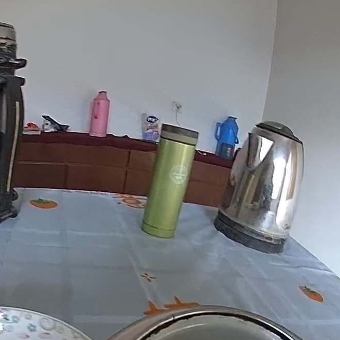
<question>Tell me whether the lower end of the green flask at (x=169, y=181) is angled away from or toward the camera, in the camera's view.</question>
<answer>away from the camera</answer>
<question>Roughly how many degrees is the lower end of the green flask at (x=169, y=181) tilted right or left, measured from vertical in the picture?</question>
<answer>left by 13 deg</answer>
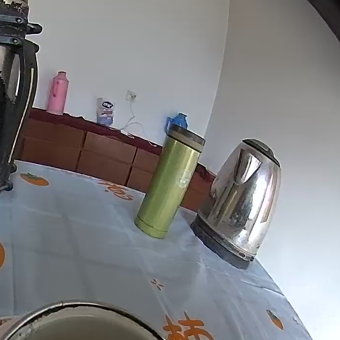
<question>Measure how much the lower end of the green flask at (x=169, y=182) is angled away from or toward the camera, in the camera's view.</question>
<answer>away from the camera by 8 deg</answer>
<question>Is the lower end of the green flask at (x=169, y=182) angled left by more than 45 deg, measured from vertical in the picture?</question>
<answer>no</answer>
